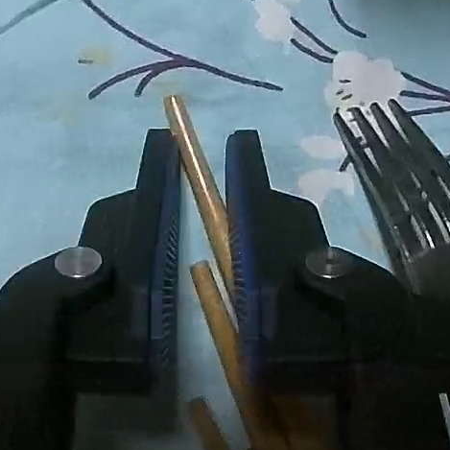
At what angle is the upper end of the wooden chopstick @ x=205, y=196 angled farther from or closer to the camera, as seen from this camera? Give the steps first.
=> Ends: upper x=173, y=94; lower x=239, y=297
Axis, lower to upper (right, down, forward): (-0.31, -0.95, 0.05)
Result: 6° farther
